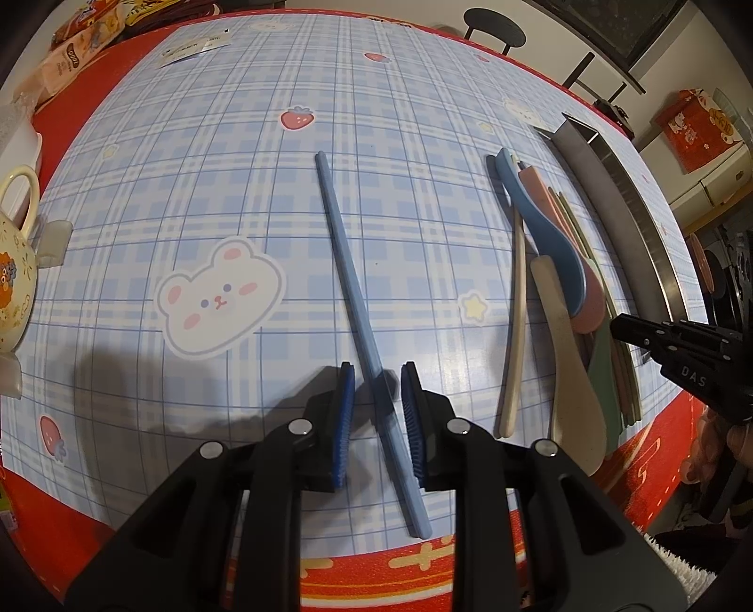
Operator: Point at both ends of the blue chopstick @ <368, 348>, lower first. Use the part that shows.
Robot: <424, 539> and <317, 151>
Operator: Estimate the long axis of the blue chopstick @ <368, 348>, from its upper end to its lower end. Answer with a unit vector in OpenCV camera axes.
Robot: x=0.27, y=0.93, z=-0.24
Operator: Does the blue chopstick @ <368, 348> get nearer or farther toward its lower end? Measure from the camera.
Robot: nearer
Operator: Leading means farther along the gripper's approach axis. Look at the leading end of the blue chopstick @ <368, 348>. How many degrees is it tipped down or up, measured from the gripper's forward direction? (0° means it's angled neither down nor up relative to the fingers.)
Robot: up by 59°
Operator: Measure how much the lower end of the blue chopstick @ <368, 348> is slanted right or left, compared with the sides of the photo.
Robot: right by 15°
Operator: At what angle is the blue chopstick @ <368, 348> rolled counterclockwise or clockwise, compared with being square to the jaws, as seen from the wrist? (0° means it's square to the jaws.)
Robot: counterclockwise by 18°
